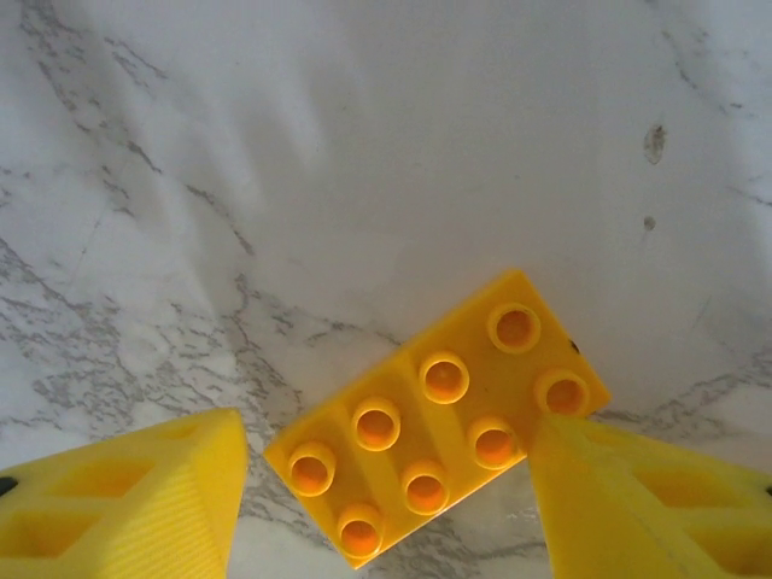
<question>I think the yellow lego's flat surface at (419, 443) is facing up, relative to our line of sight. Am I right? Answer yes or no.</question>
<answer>no</answer>
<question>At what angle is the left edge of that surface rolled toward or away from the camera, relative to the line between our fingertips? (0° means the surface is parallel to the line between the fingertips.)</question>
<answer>away from the camera by 2°</answer>
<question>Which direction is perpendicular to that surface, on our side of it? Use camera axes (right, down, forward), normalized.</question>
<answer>[-0.05, 0.12, -0.99]</answer>
